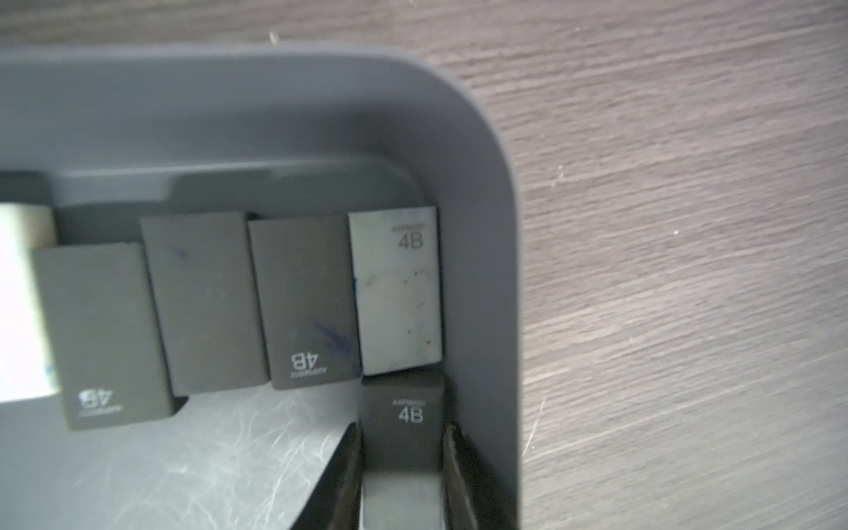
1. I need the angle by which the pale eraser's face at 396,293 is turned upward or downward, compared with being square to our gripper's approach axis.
upward by 22°
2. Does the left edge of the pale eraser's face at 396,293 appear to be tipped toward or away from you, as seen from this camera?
toward me
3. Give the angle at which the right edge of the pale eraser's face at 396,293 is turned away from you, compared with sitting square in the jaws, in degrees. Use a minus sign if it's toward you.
14
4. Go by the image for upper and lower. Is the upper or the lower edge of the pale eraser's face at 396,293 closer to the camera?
the upper edge
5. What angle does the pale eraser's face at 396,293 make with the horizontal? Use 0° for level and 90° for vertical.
8°
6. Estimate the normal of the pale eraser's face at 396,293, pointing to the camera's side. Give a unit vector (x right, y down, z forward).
x=0.28, y=0.07, z=-0.96
